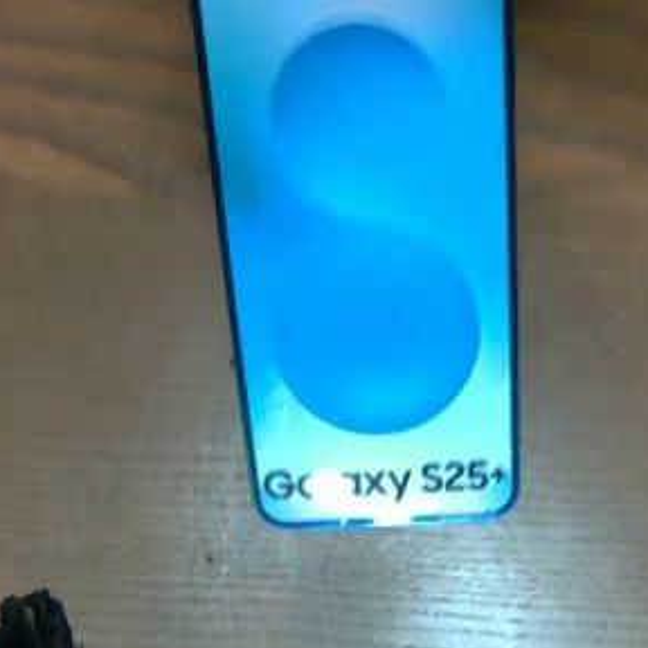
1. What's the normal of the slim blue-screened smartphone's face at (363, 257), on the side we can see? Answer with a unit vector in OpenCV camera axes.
[-0.11, 0.18, -0.98]
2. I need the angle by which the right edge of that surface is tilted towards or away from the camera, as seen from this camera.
towards by 3 degrees
